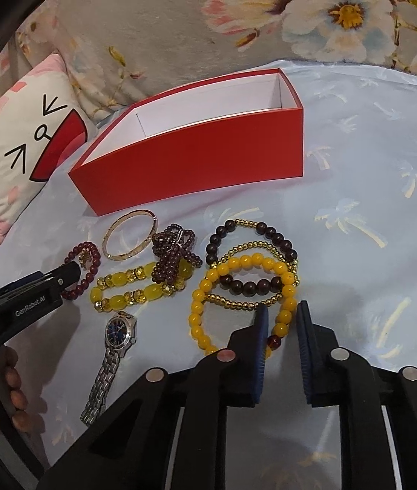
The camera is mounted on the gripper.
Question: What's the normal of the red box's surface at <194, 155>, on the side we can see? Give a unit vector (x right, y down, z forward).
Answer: (-0.07, 0.78, -0.62)

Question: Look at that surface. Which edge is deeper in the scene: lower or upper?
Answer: Lower

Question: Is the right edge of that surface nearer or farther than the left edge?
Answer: Nearer

